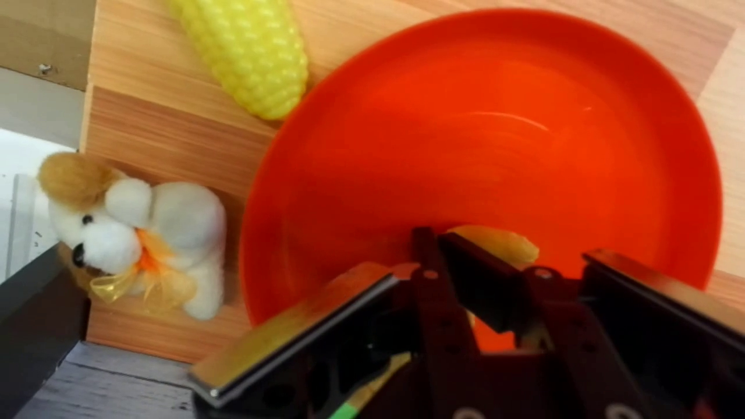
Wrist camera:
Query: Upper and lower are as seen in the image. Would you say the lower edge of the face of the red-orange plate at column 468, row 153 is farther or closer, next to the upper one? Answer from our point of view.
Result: farther
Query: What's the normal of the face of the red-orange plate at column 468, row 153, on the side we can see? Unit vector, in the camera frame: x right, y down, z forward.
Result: (0.07, 0.32, -0.95)
